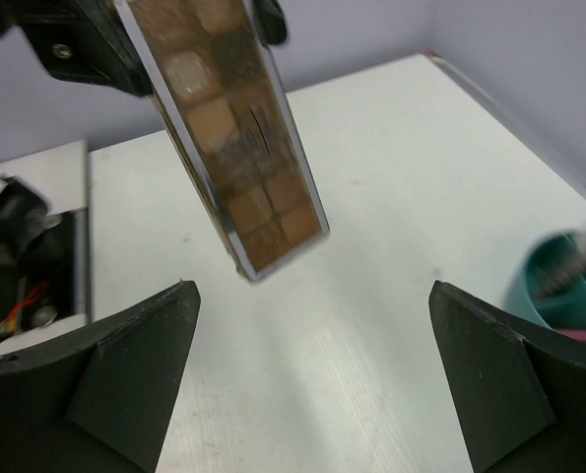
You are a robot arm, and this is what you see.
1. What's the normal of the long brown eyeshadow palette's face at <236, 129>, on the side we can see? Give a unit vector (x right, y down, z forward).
x=0.50, y=0.25, z=-0.83
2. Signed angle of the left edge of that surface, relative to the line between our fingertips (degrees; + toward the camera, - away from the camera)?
34
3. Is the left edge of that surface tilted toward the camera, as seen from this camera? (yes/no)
Yes
